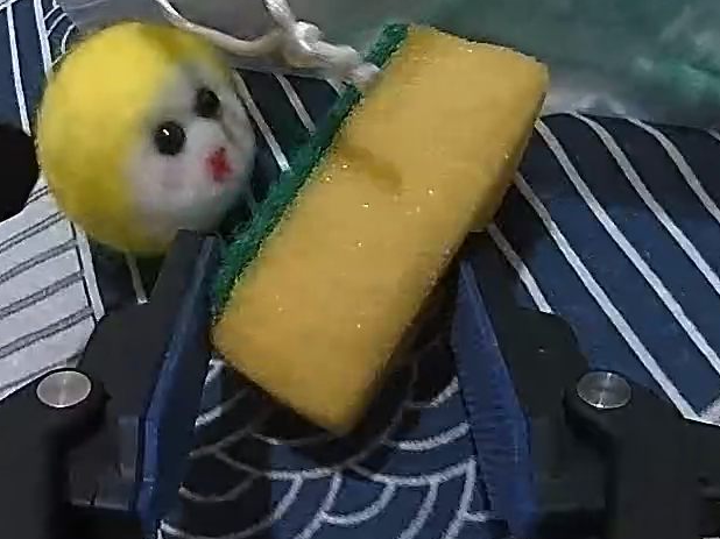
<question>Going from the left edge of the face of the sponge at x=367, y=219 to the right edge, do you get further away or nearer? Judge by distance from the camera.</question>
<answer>nearer</answer>
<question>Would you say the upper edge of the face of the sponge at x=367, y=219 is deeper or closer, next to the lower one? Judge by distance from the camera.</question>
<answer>deeper</answer>
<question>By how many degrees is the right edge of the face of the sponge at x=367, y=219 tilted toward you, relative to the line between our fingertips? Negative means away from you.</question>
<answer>15</answer>
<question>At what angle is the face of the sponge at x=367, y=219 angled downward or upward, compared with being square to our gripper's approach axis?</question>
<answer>38° upward</answer>
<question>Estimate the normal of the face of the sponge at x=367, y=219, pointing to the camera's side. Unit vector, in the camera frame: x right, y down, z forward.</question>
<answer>(-0.21, -0.14, -0.97)</answer>
